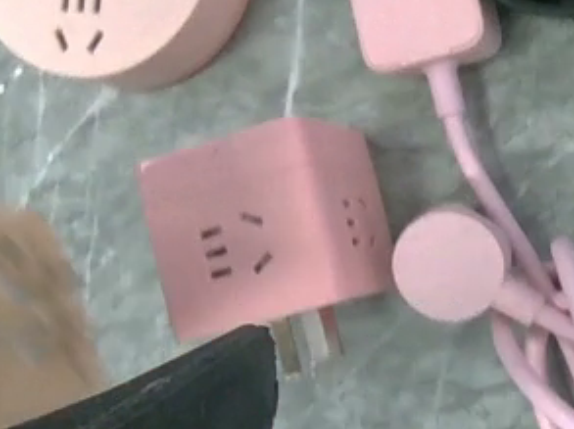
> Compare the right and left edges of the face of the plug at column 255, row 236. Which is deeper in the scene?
Left.
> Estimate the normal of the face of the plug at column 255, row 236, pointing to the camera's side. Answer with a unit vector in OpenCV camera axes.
x=-0.45, y=-0.01, z=-0.89
